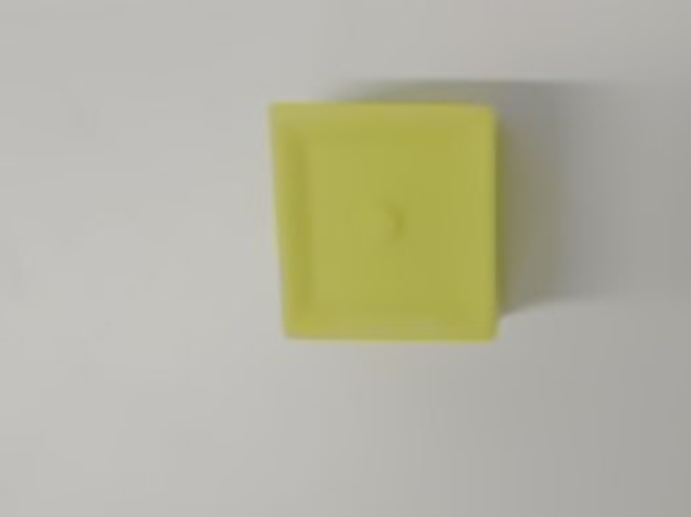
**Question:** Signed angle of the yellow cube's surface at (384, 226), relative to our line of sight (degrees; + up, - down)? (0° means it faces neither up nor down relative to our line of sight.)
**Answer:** -3

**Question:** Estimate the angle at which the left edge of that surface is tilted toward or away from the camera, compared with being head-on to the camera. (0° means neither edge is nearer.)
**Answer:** 3° away

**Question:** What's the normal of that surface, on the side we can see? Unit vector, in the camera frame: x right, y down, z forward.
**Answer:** x=-0.07, y=0.07, z=-1.00

